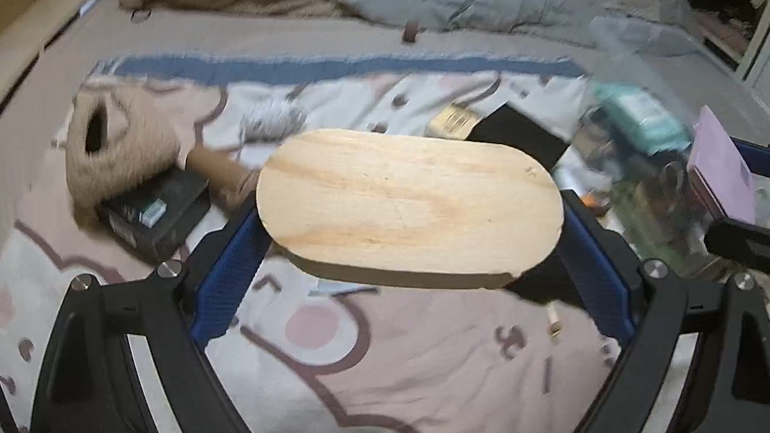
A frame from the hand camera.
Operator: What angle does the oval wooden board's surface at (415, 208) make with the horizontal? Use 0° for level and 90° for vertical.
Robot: 16°
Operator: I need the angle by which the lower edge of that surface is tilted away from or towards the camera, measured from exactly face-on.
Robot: towards the camera by 22°
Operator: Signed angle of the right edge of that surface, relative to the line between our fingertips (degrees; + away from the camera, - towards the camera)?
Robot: 3
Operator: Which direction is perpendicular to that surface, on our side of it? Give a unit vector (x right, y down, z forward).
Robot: [0.01, -0.35, -0.94]
